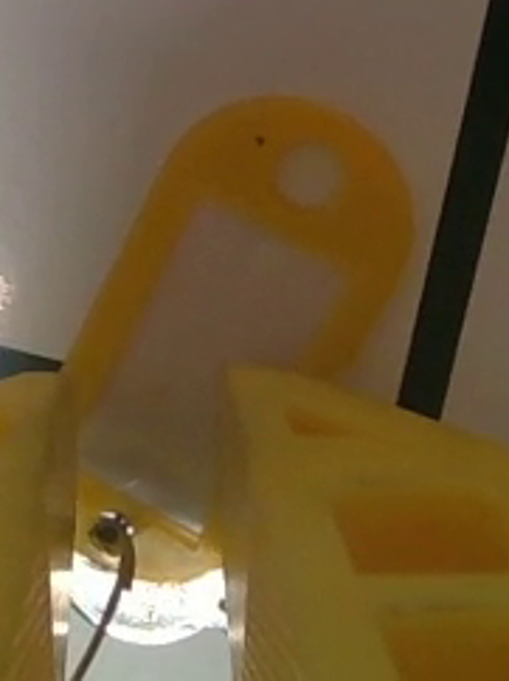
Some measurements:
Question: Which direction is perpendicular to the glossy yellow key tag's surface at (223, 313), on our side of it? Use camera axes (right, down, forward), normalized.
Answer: [-0.11, 0.44, -0.89]

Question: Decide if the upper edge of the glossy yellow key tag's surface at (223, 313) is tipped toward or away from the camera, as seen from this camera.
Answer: toward

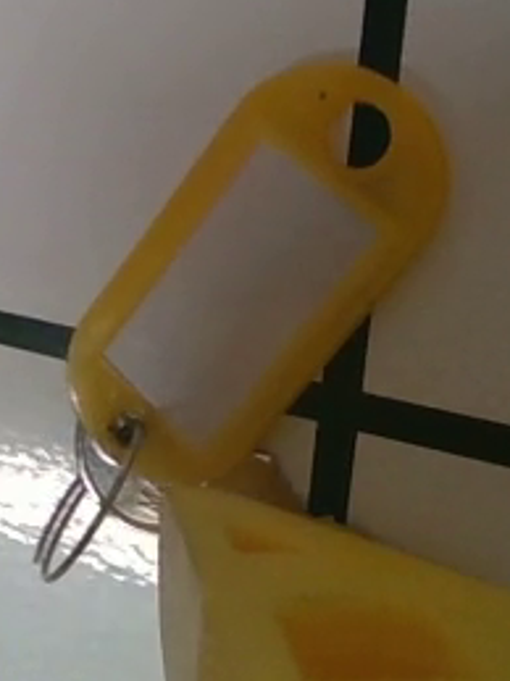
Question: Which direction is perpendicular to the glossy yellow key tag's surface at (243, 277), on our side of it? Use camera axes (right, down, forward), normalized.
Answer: [-0.30, 0.19, -0.93]

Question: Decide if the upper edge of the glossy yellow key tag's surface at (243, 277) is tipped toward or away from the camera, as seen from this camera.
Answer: toward

